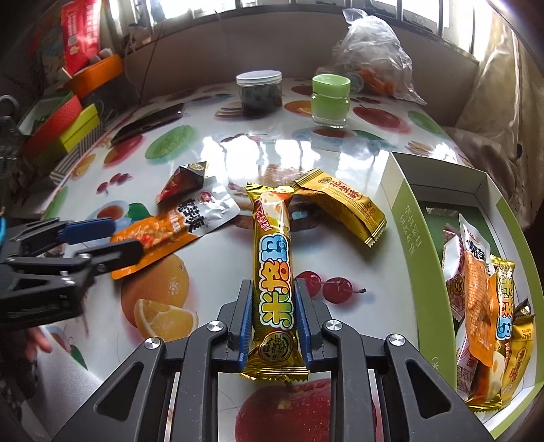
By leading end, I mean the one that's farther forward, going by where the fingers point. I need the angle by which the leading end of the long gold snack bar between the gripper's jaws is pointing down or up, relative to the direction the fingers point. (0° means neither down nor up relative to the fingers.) up by 43 deg
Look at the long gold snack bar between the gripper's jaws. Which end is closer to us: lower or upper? the lower end
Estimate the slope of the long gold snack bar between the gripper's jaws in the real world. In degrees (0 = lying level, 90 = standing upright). 2 deg
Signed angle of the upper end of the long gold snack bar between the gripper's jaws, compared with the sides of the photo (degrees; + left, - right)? 2
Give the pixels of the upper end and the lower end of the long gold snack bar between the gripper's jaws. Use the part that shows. column 270, row 188 and column 276, row 382
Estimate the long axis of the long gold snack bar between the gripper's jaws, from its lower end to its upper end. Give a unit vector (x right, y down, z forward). [-0.02, -0.82, 0.58]
